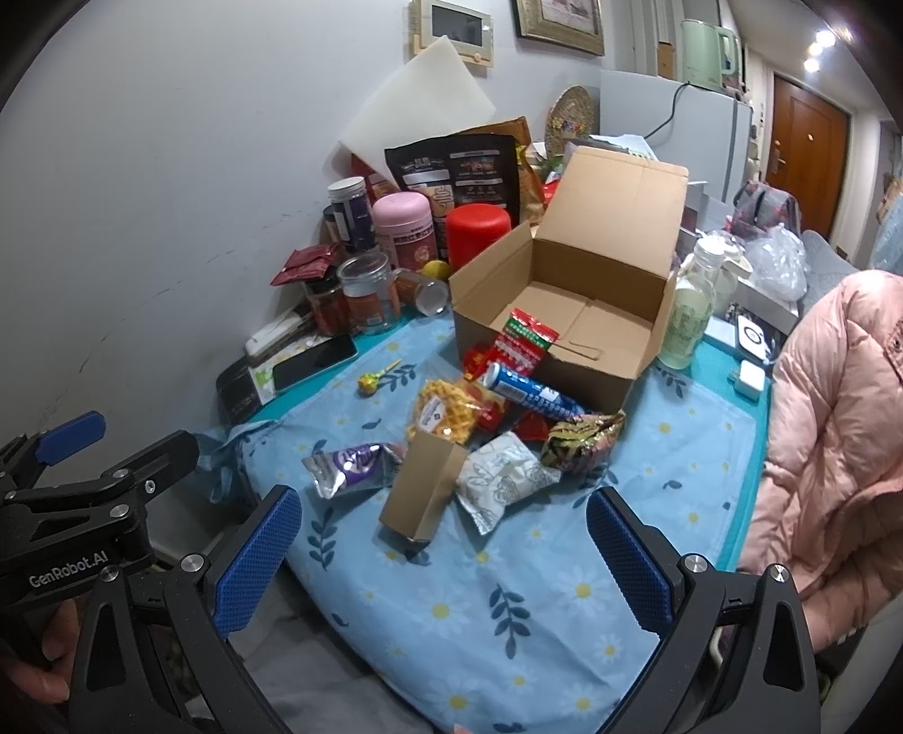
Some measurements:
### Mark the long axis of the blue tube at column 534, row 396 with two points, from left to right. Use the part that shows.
column 483, row 373 and column 585, row 419

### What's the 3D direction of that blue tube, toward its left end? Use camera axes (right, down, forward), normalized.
(-0.91, -0.40, -0.12)

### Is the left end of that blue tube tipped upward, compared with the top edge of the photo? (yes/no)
yes

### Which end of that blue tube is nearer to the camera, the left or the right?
left

